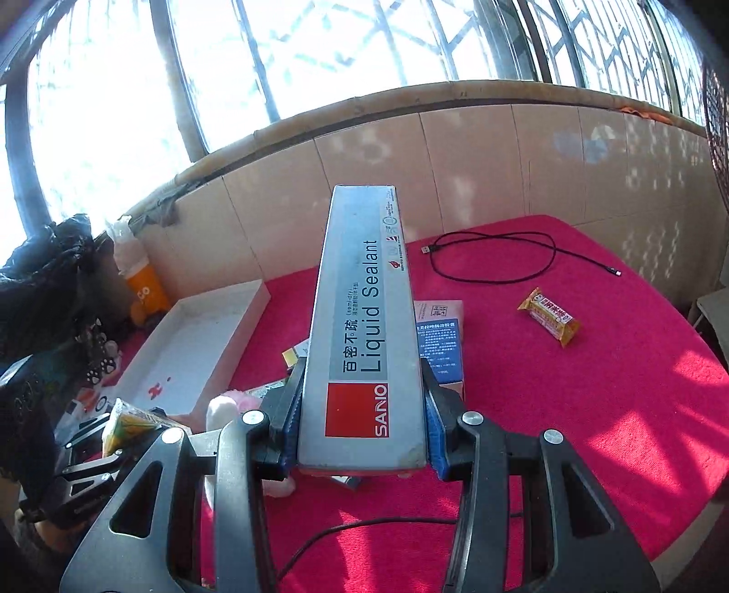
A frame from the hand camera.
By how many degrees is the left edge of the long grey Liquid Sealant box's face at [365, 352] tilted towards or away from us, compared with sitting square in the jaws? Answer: Away from us by 1°.
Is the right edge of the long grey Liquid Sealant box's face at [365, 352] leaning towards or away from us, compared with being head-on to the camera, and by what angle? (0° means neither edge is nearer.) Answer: 0°.
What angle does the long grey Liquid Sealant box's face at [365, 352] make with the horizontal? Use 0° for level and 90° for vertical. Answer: 22°.
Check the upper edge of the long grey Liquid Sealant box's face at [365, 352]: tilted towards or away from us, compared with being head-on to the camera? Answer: Away from us.
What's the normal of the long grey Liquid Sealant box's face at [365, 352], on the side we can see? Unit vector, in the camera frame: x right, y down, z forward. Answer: (-0.01, -0.64, -0.77)
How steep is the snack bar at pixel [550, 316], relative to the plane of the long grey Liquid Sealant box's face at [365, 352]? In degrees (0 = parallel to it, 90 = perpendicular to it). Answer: 18°.
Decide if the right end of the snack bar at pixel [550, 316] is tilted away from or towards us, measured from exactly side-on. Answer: Towards us.
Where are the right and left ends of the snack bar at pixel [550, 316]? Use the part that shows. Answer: [573, 337] and [525, 295]
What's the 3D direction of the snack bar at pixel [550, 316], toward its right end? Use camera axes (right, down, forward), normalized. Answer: (0.26, 0.51, -0.82)
